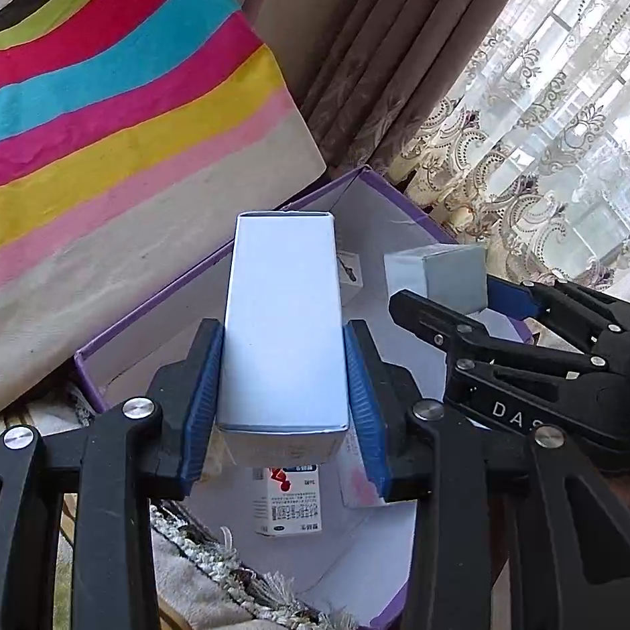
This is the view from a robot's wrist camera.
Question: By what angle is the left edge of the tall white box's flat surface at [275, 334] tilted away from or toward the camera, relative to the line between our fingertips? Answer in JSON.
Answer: {"direction": "toward", "degrees": 2}

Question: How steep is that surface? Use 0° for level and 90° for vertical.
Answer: 18°

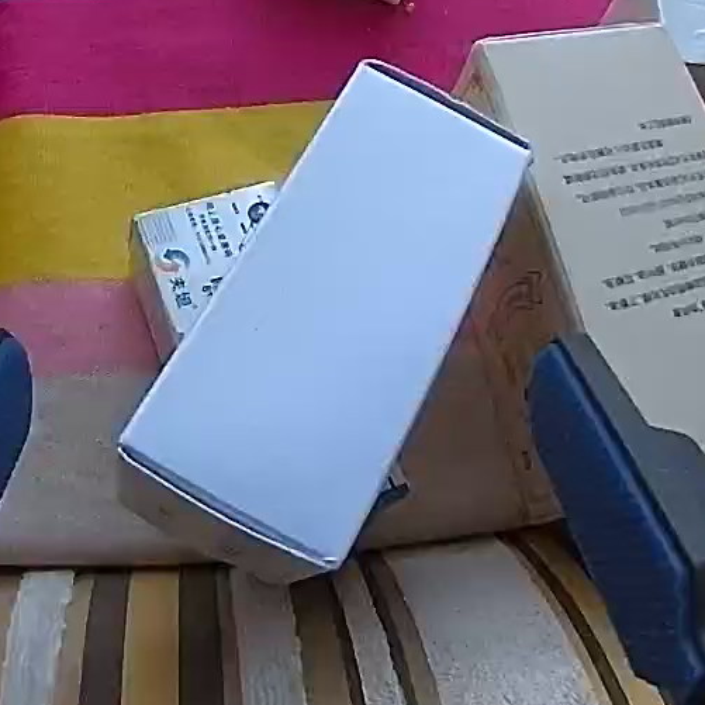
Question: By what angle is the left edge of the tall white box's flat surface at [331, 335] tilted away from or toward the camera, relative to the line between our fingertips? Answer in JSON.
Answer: {"direction": "toward", "degrees": 8}

